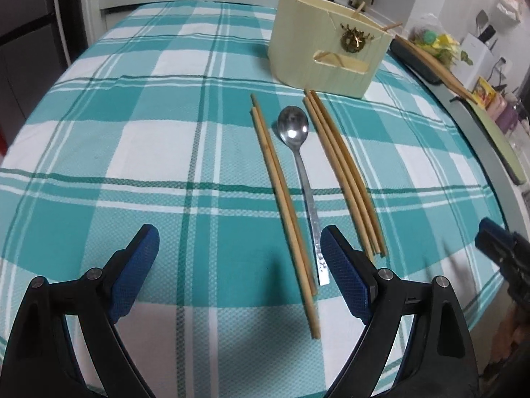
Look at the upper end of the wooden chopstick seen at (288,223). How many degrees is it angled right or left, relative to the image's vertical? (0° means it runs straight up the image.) left by 16°
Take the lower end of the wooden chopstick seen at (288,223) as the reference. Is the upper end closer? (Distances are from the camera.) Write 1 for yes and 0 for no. 0
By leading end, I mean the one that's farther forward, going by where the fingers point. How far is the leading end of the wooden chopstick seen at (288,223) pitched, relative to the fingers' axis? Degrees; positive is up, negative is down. 38
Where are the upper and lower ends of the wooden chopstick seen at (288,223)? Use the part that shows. (252,107) and (316,339)
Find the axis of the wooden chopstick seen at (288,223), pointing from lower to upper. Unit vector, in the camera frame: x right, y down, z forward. [-0.22, -0.87, 0.44]
